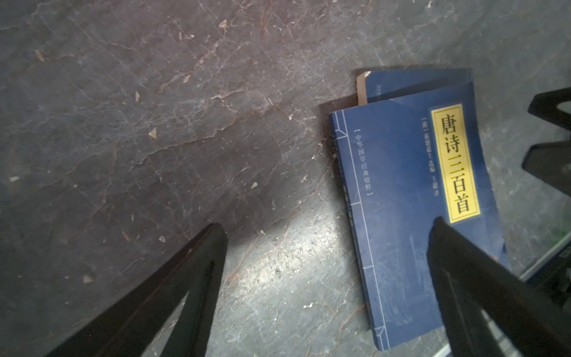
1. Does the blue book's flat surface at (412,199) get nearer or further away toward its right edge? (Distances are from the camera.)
further away
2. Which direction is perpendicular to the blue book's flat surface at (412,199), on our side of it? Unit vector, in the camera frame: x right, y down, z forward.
x=0.17, y=0.03, z=-0.99
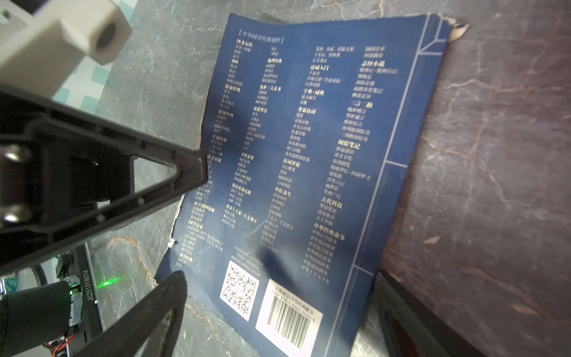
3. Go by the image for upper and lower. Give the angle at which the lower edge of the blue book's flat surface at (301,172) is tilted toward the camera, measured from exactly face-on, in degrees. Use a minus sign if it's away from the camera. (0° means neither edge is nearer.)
7
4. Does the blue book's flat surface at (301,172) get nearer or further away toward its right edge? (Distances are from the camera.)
nearer
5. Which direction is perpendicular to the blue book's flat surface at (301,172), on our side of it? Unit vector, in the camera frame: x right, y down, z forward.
x=-0.47, y=-0.09, z=-0.88
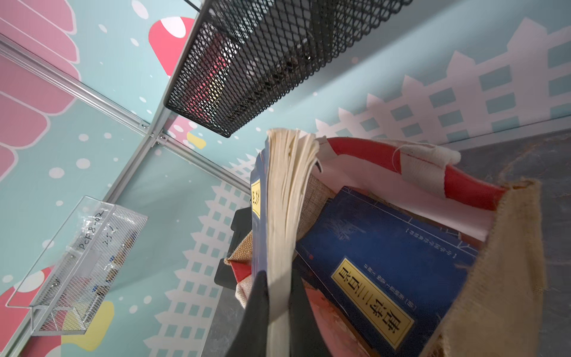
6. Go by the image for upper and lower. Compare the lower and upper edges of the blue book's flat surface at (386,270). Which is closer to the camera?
the lower edge
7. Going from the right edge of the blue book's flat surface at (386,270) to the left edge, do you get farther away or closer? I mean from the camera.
farther away
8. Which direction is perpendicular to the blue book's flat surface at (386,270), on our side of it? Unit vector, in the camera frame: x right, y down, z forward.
x=-0.59, y=-0.59, z=-0.55
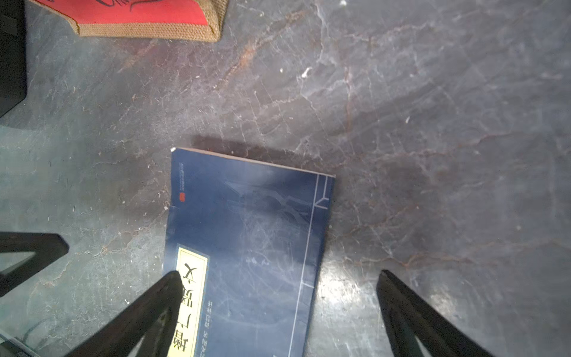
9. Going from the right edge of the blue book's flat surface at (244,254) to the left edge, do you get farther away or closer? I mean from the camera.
farther away
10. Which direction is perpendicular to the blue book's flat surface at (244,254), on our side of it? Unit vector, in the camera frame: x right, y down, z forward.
x=-0.32, y=0.04, z=-0.95
